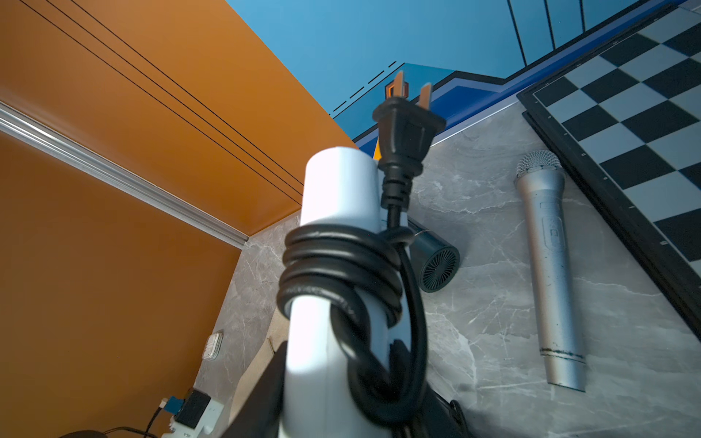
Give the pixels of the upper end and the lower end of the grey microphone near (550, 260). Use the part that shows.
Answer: (538, 150) and (564, 387)
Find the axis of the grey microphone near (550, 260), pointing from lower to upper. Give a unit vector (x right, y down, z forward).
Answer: (0.20, -0.90, 0.38)
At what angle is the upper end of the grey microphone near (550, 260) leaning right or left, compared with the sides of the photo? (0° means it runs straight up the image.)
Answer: left by 6°
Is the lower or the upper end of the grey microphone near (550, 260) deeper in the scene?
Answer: upper
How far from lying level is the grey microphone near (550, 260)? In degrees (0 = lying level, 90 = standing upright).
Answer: 5°
